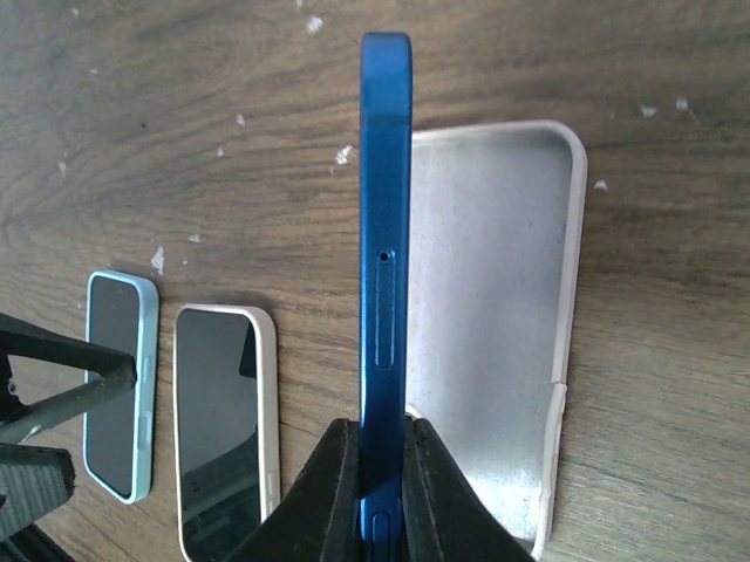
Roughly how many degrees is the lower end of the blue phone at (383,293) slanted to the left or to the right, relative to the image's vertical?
0°.
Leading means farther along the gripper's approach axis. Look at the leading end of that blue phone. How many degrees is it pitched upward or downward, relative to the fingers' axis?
Upward by 73°.
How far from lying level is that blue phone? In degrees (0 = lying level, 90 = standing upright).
5°.
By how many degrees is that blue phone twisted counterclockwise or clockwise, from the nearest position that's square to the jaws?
0°.
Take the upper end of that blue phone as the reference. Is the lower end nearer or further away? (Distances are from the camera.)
Further away.
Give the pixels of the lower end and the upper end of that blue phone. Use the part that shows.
(380,561) and (385,33)
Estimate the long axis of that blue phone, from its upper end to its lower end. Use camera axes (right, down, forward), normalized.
x=-0.01, y=0.99, z=0.13
